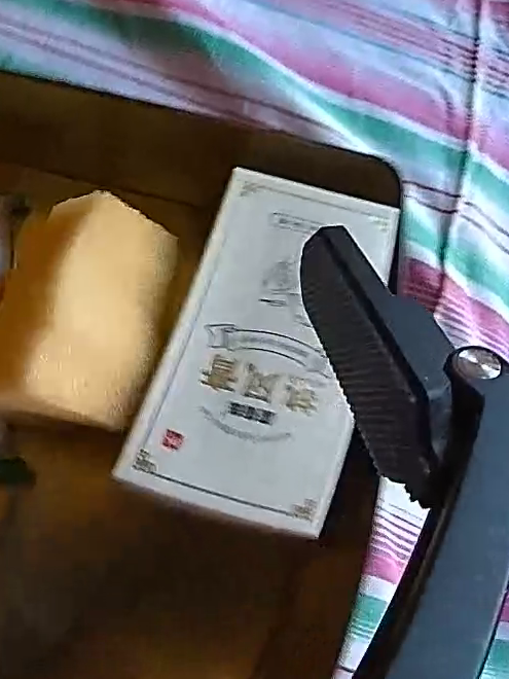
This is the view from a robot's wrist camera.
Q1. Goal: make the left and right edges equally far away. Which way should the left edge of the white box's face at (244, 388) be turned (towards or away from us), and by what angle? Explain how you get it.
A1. Normal (right, down, forward): [0.13, -0.30, -0.94]
Result: Turn it 7 deg away from us.

